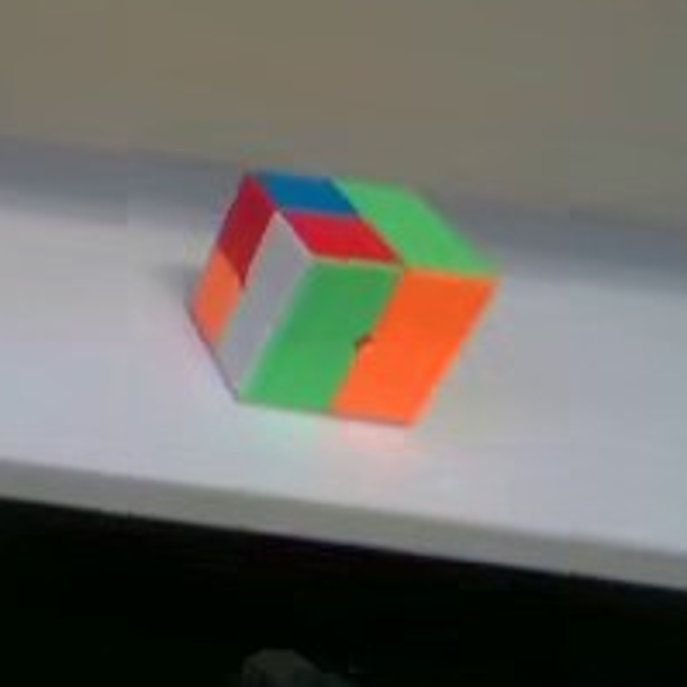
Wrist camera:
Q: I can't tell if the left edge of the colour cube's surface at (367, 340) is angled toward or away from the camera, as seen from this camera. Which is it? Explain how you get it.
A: Normal (right, down, forward): x=0.29, y=0.57, z=-0.77
Result: toward
